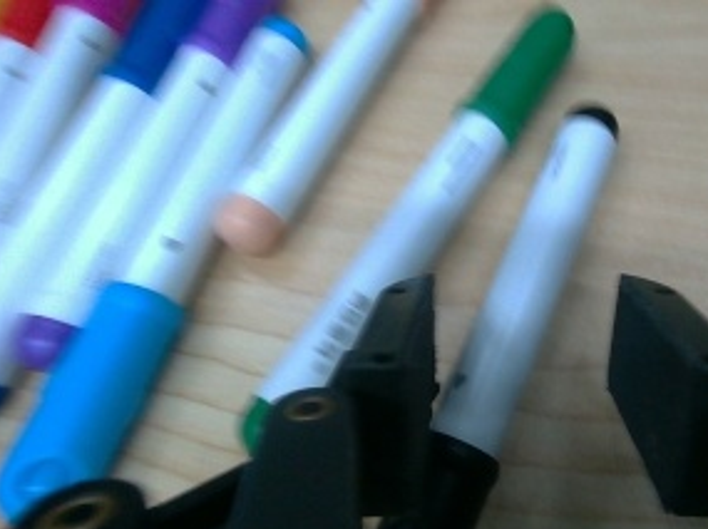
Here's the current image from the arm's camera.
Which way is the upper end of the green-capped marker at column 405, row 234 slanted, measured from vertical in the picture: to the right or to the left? To the right.
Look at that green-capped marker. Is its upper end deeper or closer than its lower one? Deeper.
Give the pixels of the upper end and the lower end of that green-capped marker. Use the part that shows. column 570, row 18 and column 245, row 446
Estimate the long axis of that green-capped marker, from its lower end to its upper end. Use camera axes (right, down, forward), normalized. x=0.59, y=-0.77, z=0.25
